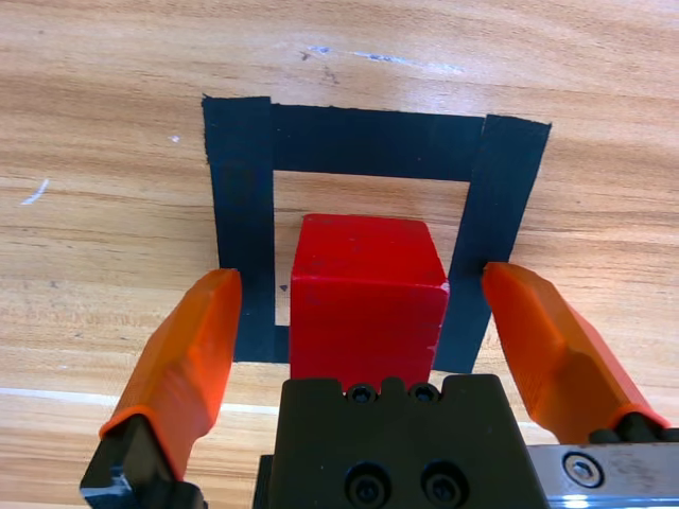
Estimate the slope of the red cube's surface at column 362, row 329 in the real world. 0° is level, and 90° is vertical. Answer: 2 degrees
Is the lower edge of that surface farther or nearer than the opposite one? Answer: farther
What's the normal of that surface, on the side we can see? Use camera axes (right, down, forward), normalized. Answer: x=-0.04, y=0.47, z=-0.88
